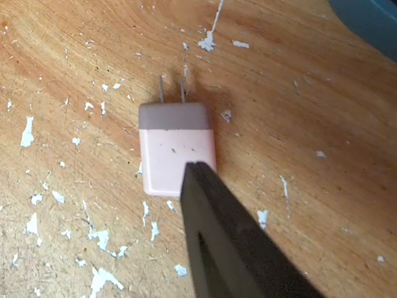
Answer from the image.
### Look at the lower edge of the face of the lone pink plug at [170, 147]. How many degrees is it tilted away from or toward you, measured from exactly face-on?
away from me by 4 deg

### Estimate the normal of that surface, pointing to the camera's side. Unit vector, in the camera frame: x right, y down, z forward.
[-0.01, 0.08, -1.00]

